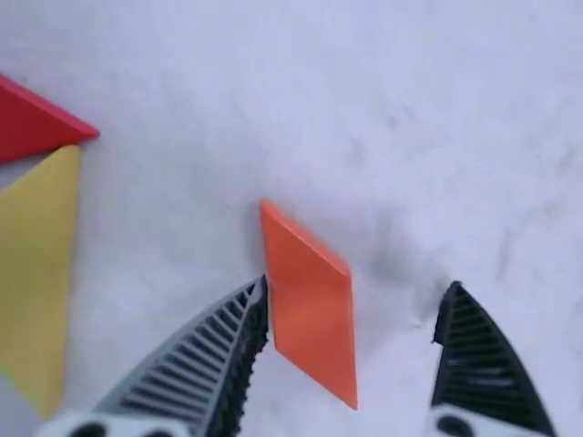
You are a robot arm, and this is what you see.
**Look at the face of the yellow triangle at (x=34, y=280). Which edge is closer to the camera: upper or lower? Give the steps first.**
Normal (right, down, forward): [-0.05, 0.25, -0.97]
Result: the upper edge

